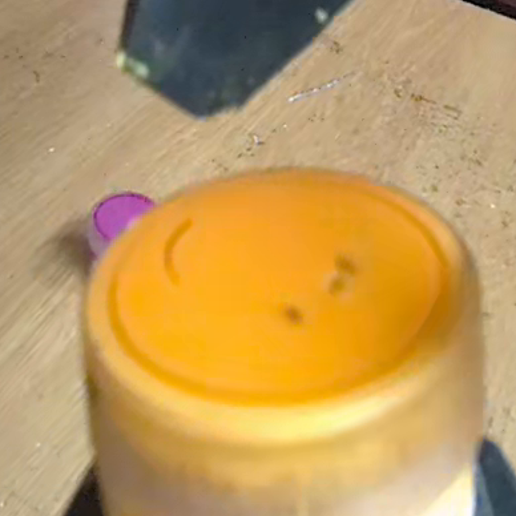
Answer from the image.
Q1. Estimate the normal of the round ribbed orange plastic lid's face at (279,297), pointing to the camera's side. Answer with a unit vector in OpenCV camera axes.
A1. x=-0.03, y=-0.73, z=-0.68

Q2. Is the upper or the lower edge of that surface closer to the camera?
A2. Lower.

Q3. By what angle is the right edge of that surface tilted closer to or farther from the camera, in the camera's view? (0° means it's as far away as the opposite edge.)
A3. Closer by 1 degree.

